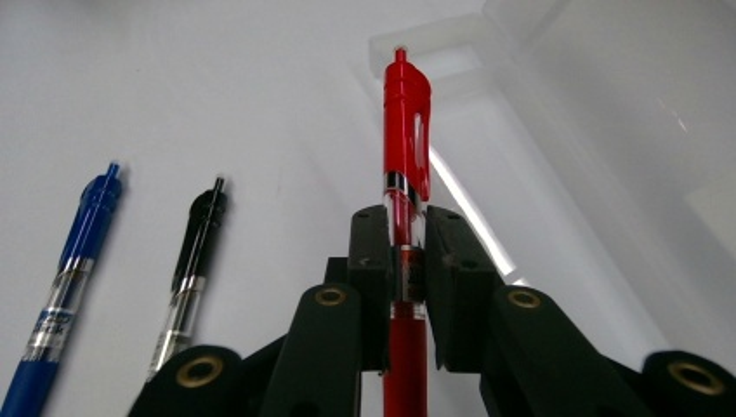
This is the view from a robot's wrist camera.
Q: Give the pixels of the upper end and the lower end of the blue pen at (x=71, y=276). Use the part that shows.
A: (x=111, y=162) and (x=18, y=416)
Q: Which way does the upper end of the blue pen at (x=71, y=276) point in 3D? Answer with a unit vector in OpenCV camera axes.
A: x=-0.01, y=-0.90, z=0.45
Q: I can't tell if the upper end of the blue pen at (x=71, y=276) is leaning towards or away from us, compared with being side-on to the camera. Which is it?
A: away
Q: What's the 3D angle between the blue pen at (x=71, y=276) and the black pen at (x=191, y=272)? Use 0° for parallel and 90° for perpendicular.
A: 3 deg
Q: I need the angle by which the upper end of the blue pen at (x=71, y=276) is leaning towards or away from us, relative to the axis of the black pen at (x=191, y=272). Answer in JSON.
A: {"direction": "away", "degrees": 3}
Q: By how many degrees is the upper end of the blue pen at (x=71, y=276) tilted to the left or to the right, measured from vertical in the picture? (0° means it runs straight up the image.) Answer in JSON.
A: {"direction": "right", "degrees": 20}
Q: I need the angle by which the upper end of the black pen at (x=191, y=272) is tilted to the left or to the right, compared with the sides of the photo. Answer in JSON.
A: {"direction": "right", "degrees": 14}
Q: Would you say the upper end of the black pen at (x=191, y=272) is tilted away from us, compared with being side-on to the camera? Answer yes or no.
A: yes
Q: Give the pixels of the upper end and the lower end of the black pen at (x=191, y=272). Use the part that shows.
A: (x=216, y=176) and (x=165, y=380)
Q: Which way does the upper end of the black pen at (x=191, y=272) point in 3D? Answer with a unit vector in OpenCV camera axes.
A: x=0.05, y=-0.90, z=0.43
